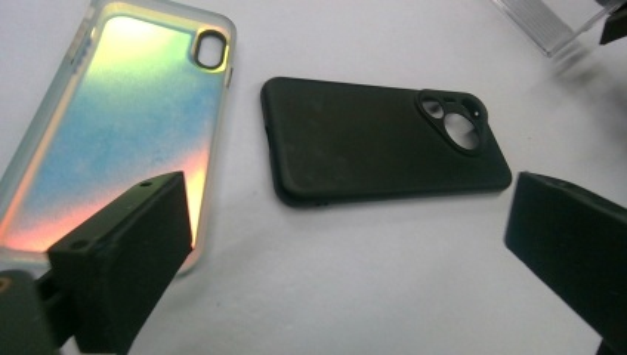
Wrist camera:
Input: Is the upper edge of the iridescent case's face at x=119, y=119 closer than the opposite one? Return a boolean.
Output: False
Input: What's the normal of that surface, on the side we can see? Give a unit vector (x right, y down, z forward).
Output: x=0.32, y=-0.42, z=-0.85
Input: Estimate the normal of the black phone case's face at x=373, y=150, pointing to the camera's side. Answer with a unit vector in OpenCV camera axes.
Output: x=0.32, y=-0.42, z=-0.85
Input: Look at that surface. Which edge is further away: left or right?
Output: The right edge.
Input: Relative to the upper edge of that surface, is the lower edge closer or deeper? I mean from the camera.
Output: Closer.
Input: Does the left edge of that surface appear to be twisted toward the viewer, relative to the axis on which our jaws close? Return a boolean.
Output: True
